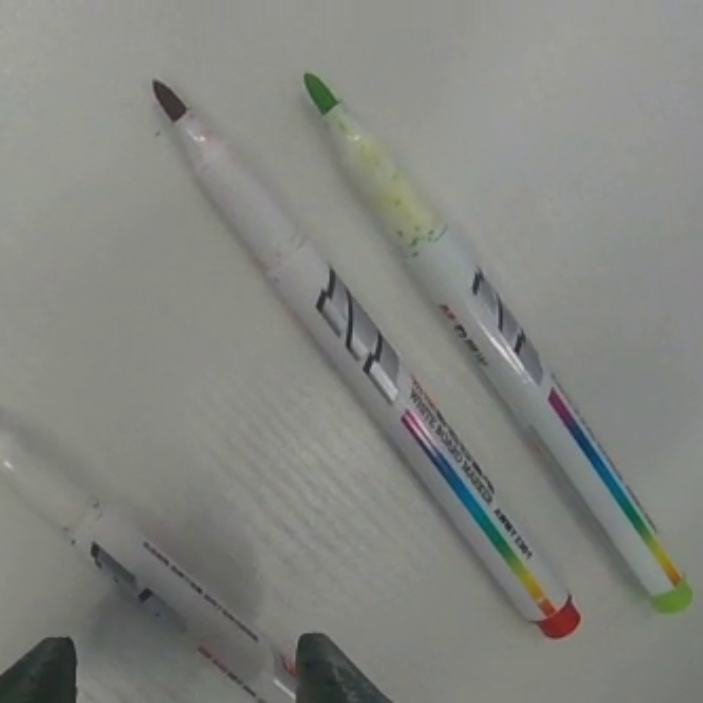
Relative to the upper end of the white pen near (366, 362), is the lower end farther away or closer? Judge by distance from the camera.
farther away
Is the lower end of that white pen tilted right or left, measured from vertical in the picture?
right
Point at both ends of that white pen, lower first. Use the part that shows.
(569, 633) and (154, 84)
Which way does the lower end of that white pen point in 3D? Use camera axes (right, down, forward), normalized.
x=0.59, y=0.77, z=0.24
